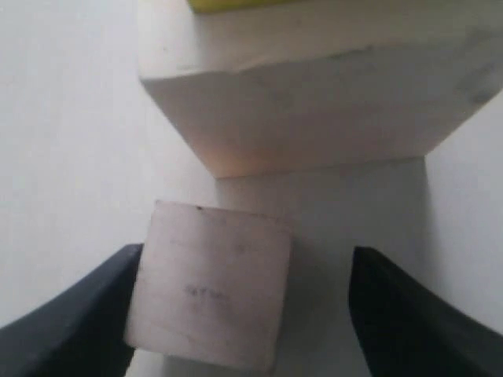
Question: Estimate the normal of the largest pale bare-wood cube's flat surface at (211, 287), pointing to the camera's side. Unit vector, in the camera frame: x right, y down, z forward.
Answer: x=-0.07, y=-0.25, z=-0.97

